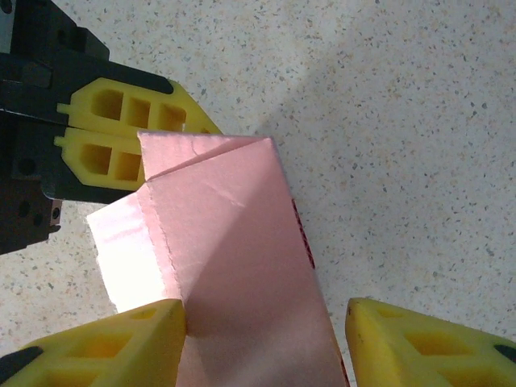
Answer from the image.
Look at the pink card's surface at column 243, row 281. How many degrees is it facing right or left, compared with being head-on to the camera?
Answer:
10° left
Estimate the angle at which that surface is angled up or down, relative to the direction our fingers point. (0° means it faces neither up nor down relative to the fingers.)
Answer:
27° up
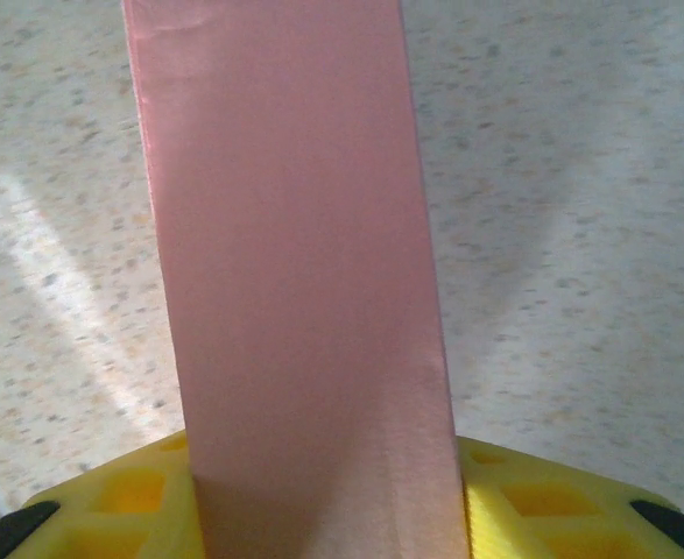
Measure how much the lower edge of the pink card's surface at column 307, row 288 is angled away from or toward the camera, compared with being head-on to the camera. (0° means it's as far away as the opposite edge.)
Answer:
3° away from the camera
